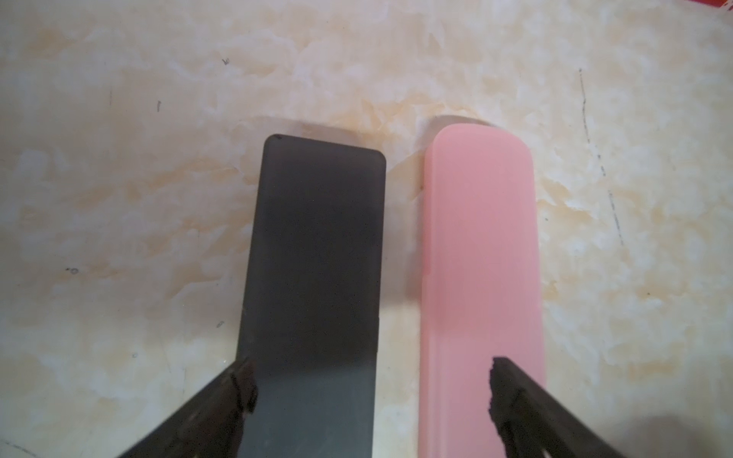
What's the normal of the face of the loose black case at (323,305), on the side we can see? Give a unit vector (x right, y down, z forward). [0.19, -0.15, -0.97]
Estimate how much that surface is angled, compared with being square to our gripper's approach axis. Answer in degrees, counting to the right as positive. 15
